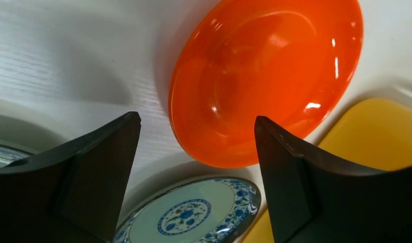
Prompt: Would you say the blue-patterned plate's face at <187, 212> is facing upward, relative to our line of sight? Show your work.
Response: Normal (right, down, forward): [0.38, 0.62, -0.69]
Result: No

